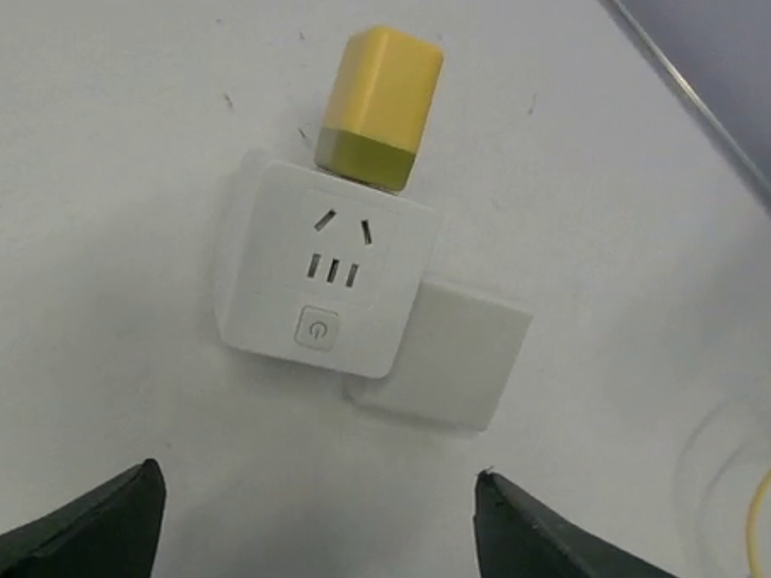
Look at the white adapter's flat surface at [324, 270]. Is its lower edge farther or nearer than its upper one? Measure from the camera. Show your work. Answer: Normal (right, down, forward): (0.27, 0.21, -0.94)
Result: Farther
